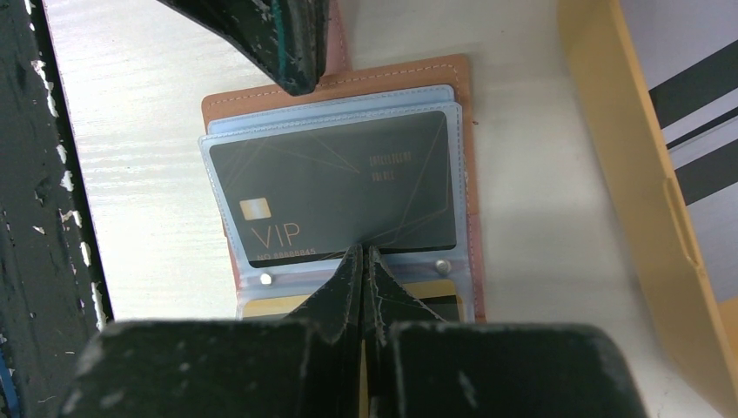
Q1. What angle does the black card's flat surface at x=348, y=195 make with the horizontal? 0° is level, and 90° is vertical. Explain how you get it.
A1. Normal (right, down, forward): [-0.08, 0.41, -0.91]
Up: [-0.13, 0.16, -0.98]
Result: 15°

